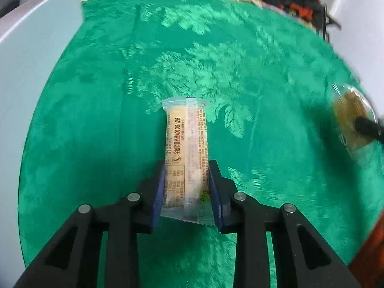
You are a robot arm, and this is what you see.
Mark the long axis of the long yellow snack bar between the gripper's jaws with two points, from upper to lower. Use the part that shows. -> <188, 97> and <182, 224>
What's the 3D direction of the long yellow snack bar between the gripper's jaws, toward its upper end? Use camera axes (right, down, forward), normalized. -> [0.03, -0.91, 0.42]
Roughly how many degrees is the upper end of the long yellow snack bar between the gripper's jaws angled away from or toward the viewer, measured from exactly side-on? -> Away by 22 deg
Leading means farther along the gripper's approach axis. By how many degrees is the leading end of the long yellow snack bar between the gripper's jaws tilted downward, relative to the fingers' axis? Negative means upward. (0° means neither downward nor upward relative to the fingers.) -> -43
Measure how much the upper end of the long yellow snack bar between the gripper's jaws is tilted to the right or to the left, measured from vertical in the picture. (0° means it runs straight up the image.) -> Right by 3 deg
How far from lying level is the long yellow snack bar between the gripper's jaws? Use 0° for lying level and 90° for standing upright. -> 1 deg
